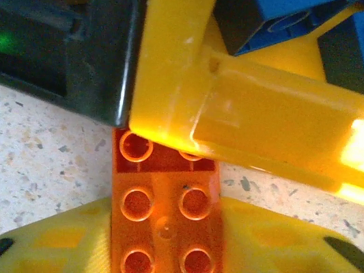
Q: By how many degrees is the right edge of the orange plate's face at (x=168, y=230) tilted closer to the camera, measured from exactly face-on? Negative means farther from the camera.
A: -2
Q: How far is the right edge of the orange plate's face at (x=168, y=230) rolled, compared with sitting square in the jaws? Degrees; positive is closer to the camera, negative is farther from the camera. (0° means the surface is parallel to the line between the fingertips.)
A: -2
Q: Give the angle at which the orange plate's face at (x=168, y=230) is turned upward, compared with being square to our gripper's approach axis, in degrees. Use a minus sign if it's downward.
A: 34
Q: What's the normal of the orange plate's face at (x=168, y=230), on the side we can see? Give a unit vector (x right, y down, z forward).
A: (0.09, -0.05, -0.99)
